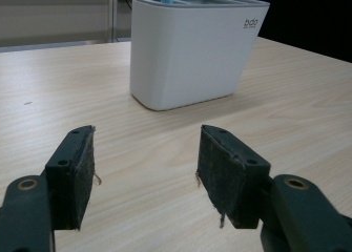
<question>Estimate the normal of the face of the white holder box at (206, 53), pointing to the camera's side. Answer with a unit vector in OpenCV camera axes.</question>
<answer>x=0.57, y=0.58, z=-0.59</answer>
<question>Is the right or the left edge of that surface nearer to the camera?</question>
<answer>Left.</answer>
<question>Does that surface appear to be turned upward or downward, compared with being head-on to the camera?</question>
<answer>Down.</answer>
